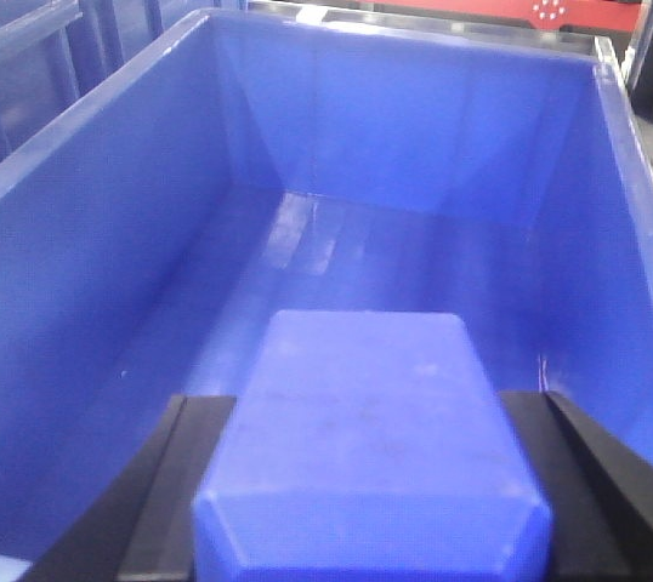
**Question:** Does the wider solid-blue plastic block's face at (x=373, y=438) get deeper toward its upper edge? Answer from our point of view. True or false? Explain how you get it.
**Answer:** Normal (right, down, forward): (-0.02, -0.92, -0.39)
Result: true

